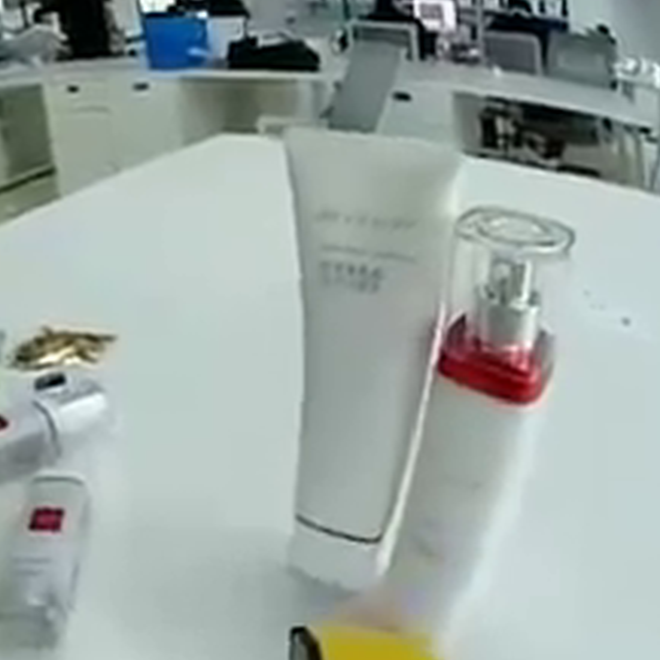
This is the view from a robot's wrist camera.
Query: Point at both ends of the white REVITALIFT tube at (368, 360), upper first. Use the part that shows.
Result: (379, 131) and (327, 585)
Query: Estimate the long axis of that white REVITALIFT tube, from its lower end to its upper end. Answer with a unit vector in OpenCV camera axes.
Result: [0.07, -0.92, -0.40]
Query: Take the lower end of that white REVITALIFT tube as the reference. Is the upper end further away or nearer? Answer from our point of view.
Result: nearer
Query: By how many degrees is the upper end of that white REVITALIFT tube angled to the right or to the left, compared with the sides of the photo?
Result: right by 7°
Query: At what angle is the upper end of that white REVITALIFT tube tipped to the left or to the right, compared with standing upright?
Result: right by 1°
